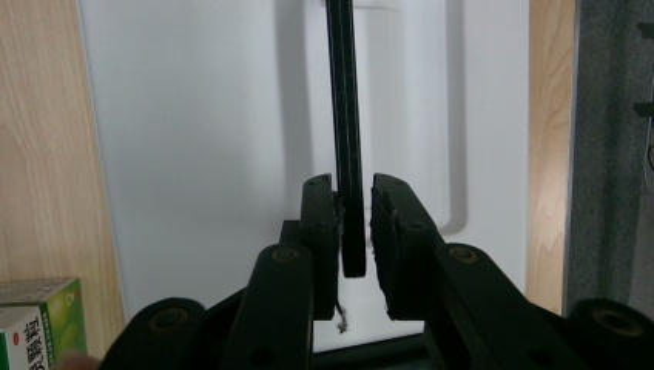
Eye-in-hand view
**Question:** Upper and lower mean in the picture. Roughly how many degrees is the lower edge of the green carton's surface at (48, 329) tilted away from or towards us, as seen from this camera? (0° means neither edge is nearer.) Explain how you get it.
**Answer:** Normal (right, down, forward): (0.98, -0.06, 0.18)
Result: 1 degree towards

